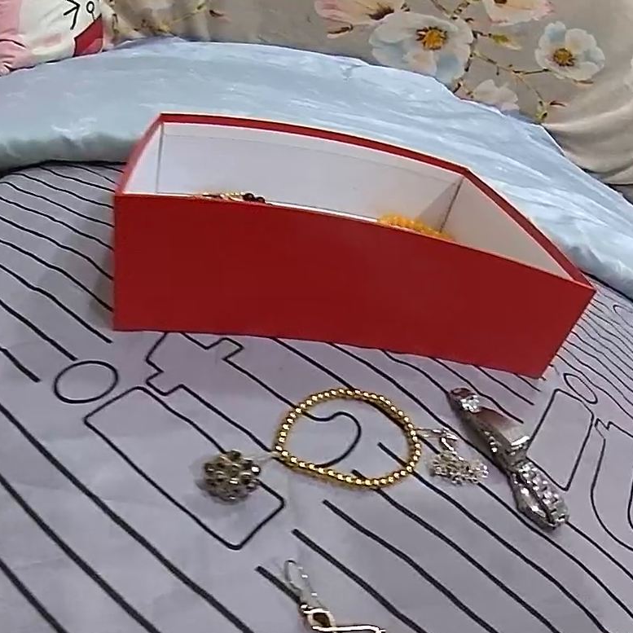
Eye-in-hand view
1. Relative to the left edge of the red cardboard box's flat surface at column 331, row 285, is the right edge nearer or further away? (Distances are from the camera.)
Further away.
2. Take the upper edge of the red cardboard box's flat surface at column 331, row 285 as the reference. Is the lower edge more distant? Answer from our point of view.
Yes.
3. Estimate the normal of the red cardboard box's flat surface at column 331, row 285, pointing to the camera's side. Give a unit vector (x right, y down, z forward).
x=0.14, y=0.59, z=-0.79
